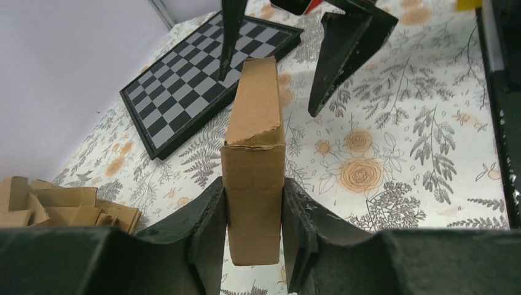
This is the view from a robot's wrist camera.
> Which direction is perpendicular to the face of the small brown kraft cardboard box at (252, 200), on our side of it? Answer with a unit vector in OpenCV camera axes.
x=0.00, y=0.53, z=-0.85
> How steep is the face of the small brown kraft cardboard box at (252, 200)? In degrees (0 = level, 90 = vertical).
73°
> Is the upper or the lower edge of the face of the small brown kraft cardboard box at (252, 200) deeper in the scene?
the lower edge
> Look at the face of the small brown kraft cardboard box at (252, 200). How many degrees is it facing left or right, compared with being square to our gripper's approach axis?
0°
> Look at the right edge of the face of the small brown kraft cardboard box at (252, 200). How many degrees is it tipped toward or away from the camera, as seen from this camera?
2° toward the camera
